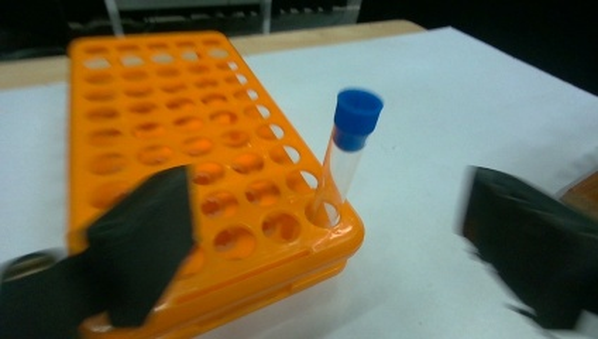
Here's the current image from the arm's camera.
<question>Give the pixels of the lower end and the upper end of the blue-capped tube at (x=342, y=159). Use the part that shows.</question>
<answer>(x=318, y=226) and (x=366, y=90)</answer>
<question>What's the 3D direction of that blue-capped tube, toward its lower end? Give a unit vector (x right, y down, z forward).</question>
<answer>[-0.13, 0.65, 0.75]</answer>
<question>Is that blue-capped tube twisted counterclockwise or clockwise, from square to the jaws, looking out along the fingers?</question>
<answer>CW.</answer>
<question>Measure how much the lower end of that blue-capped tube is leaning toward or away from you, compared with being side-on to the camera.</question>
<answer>47° away.</answer>
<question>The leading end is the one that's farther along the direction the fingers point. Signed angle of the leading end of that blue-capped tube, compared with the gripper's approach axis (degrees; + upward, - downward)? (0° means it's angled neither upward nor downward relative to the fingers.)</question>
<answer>-59</answer>
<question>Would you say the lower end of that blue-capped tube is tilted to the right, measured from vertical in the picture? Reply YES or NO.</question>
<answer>NO</answer>
